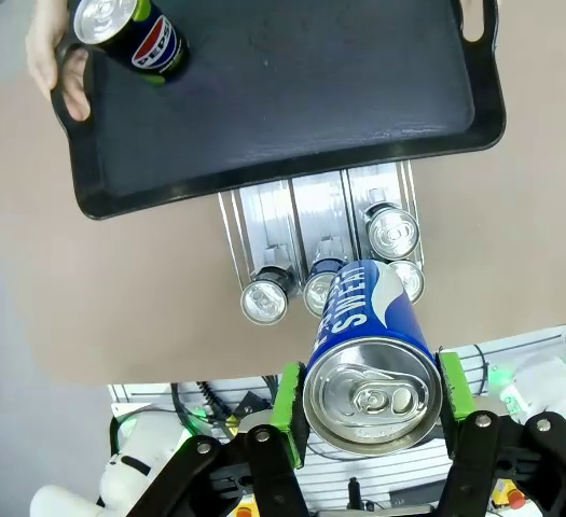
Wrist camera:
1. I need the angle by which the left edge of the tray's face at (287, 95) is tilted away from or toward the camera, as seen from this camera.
Away by 7 degrees
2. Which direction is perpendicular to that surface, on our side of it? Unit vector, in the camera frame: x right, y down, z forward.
[-0.13, 0.22, -0.97]
